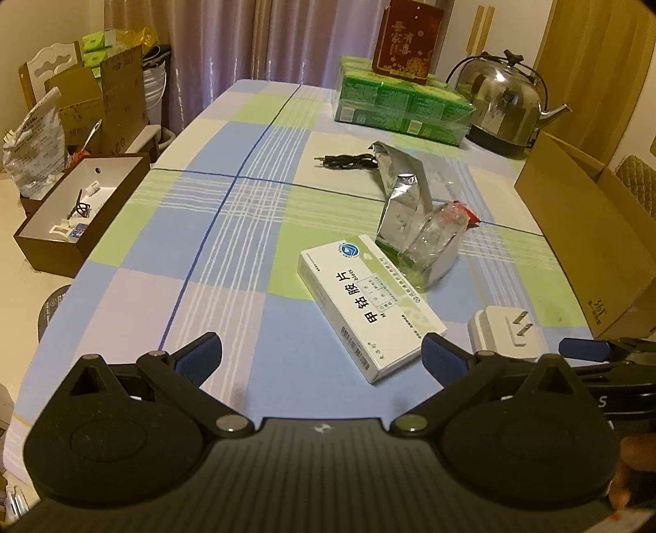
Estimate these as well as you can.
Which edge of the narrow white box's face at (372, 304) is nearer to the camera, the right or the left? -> Left
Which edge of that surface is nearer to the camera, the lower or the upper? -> Lower
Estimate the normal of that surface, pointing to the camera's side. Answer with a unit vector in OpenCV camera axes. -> (0.16, -0.67, -0.73)
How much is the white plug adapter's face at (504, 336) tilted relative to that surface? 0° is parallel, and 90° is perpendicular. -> 2°
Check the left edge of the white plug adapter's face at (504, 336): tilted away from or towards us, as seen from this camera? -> Towards
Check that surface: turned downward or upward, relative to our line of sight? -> Up
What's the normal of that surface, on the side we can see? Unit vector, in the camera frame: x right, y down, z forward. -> (0.14, -0.65, -0.75)
